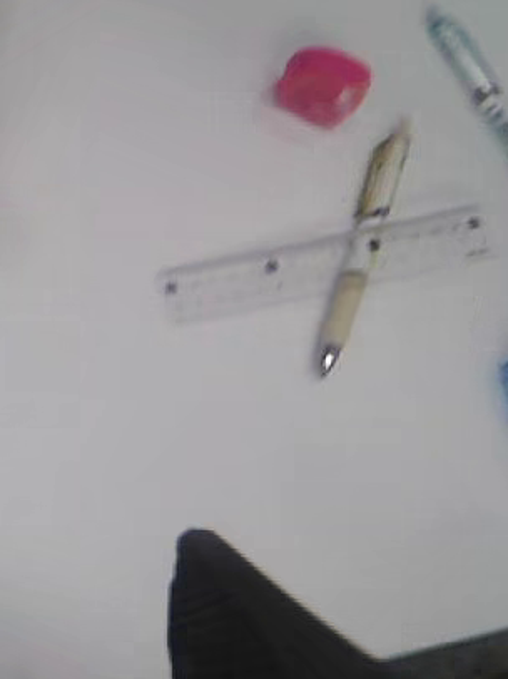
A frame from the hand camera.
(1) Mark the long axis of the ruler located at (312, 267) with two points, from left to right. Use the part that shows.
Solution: (161, 300) and (487, 229)
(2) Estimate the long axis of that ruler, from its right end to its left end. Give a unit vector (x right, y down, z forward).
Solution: (-0.88, 0.20, -0.43)
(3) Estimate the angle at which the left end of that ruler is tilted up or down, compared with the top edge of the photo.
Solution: 12 degrees down
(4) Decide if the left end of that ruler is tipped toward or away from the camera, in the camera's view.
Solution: toward
